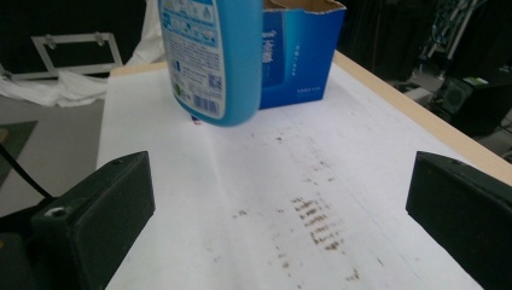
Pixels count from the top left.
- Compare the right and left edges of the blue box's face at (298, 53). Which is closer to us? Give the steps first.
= Normal (right, down, forward): [0.32, 0.64, -0.70]
Result: Left
